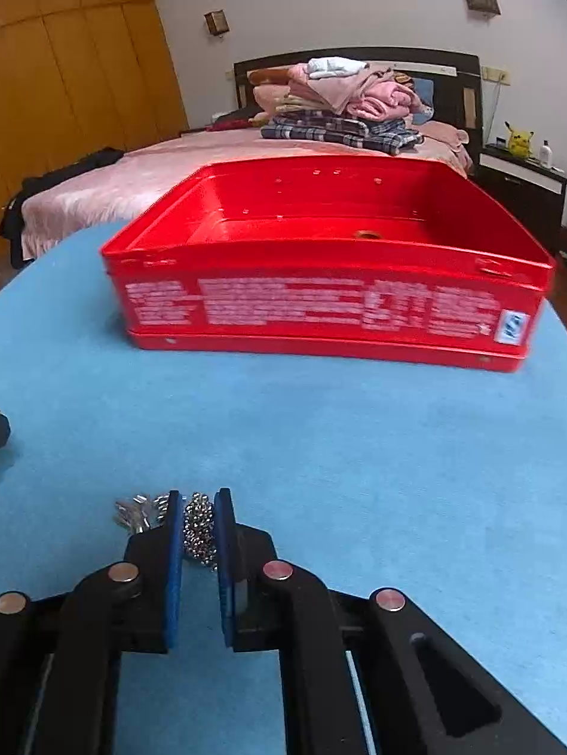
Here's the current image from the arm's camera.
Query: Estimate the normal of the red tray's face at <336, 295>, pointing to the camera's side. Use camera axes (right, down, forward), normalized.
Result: [-0.14, 0.68, -0.72]
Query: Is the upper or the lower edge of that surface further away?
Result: the lower edge
